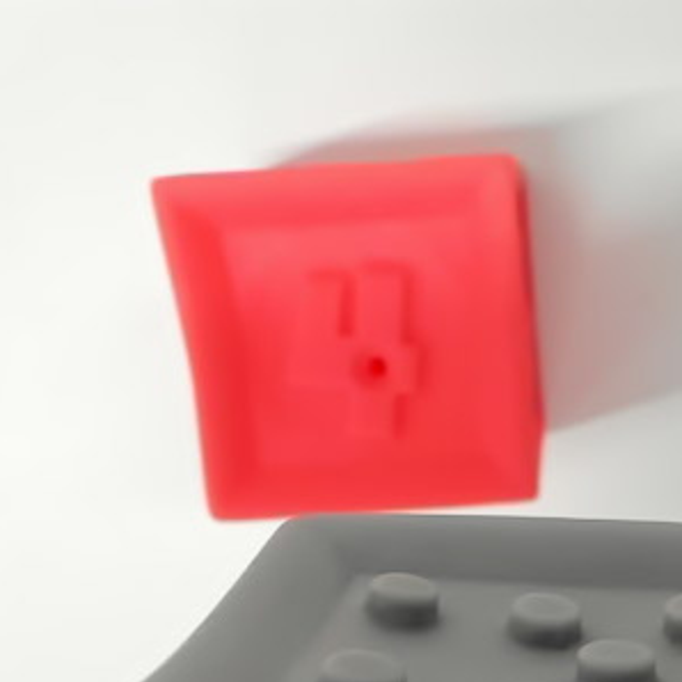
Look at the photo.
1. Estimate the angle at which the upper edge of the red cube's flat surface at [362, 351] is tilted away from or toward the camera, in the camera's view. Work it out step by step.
Normal (right, down, forward): x=-0.21, y=0.09, z=-0.97
Result: 6° toward
